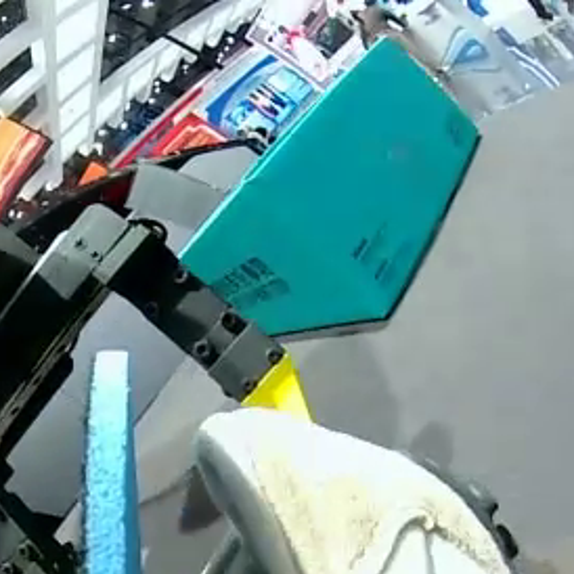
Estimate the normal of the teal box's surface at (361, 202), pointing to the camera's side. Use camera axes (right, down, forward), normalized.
(0.47, -0.17, -0.87)

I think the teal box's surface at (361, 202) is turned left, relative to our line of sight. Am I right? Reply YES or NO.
NO

